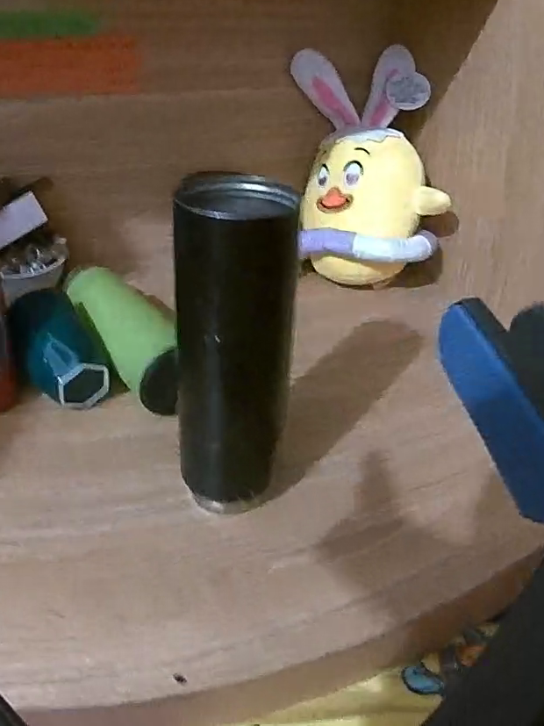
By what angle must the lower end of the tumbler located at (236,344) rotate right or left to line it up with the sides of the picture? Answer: Turn it right by 1°
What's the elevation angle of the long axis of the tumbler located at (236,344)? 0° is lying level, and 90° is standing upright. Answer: 89°
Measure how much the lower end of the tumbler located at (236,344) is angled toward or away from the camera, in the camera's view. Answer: Away from the camera by 38°
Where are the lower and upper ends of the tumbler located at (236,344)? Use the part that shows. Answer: (232,512) and (239,174)
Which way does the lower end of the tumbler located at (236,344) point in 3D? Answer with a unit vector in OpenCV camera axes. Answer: x=-0.04, y=0.81, z=0.58
